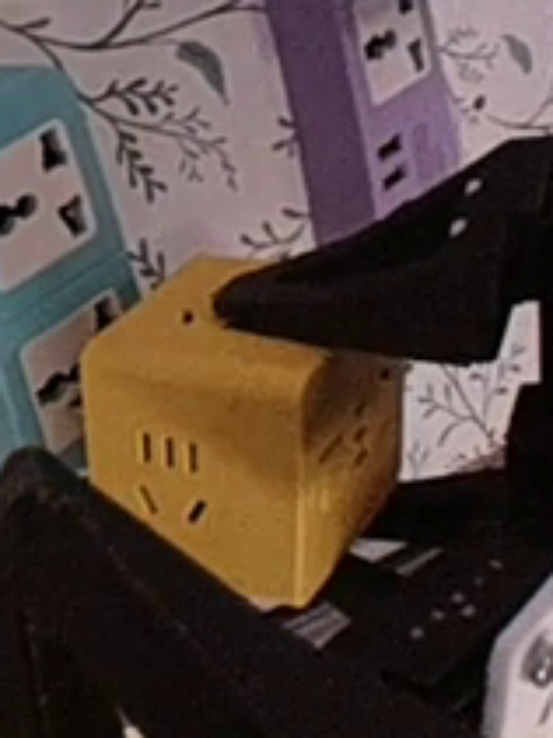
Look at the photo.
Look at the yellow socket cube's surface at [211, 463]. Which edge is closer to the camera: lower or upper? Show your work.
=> Normal (right, down, forward): [-0.43, 0.44, -0.79]
Result: upper
